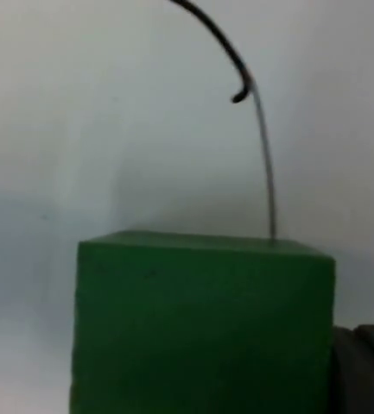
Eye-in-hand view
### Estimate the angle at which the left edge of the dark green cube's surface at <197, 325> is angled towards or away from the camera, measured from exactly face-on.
away by 1 degree

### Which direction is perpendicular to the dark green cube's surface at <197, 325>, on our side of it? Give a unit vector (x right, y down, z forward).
[-0.03, -0.02, -1.00]

